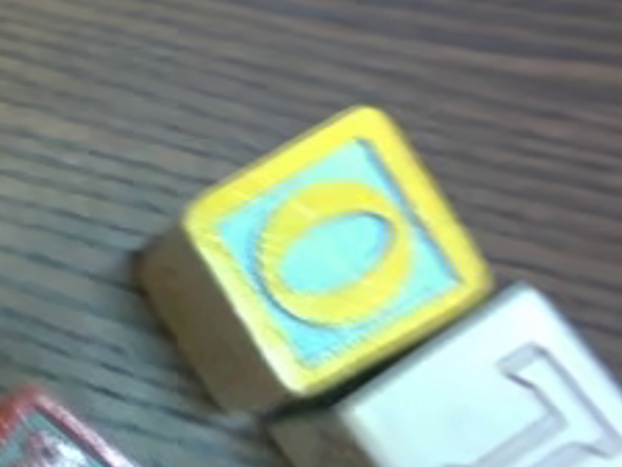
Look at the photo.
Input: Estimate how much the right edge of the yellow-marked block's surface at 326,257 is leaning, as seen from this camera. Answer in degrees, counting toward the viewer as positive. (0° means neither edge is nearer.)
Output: -21
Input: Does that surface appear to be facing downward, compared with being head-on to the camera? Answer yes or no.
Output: no
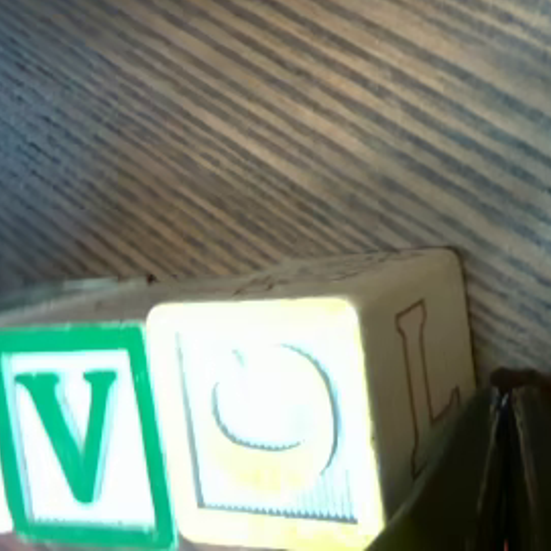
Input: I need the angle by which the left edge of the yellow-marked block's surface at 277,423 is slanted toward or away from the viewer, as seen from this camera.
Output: away from the viewer by 35 degrees
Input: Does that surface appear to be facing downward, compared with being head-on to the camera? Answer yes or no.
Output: yes
